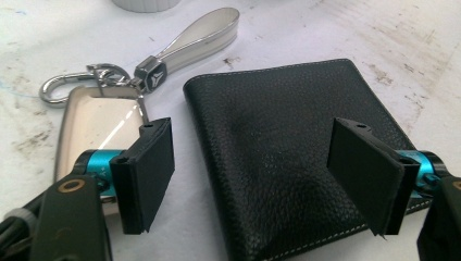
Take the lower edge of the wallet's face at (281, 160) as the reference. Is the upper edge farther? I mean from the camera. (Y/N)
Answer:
Y
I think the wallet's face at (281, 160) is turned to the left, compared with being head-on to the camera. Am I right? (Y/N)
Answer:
N
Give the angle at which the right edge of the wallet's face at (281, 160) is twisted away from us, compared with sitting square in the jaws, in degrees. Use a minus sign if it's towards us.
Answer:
7
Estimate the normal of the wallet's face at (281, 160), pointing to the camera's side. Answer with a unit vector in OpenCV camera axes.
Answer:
x=0.12, y=-0.50, z=-0.86
